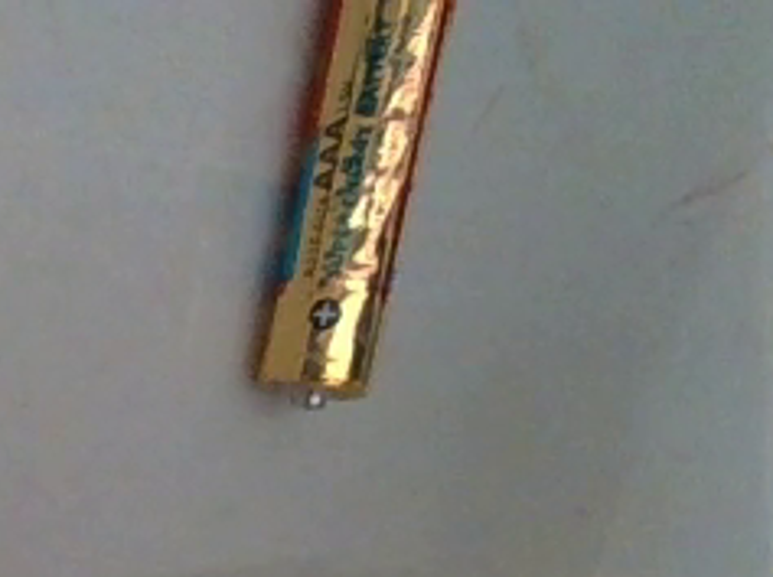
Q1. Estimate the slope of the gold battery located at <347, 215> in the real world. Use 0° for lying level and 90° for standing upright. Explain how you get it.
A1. Ends: upper <390, 0>; lower <309, 405>
Axis, lower to upper (right, down, forward): [0.13, -0.98, 0.17]
Up: [0.81, 0.00, -0.58]
Result: 0 degrees

